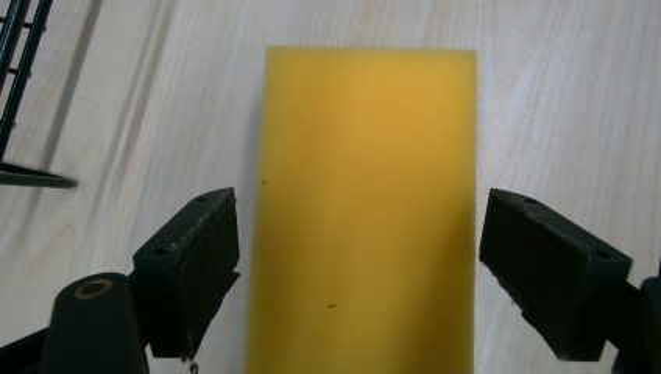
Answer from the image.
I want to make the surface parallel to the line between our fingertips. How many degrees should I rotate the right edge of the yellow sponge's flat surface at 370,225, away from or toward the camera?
turn it 2° away from the camera
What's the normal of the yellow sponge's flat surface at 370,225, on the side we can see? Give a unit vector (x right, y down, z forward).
[-0.04, -0.10, -0.99]
